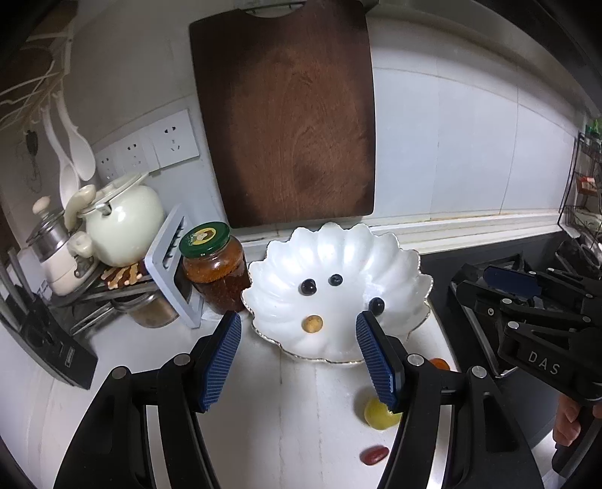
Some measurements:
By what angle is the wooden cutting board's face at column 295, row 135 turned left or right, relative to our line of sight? 0 degrees
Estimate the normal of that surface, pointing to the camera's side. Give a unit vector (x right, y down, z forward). x=0.03, y=0.58, z=-0.81
